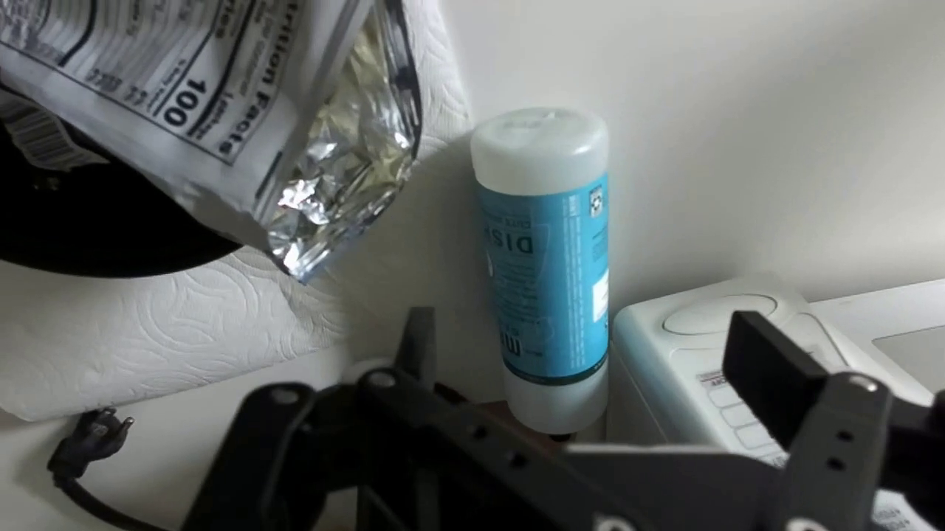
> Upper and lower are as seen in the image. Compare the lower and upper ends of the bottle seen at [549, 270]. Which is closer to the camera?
Upper
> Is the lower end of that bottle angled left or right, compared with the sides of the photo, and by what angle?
Right by 4 deg
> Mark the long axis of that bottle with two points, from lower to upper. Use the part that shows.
[560, 433] and [538, 107]
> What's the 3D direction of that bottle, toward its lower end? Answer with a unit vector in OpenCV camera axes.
(0.13, 0.85, 0.51)
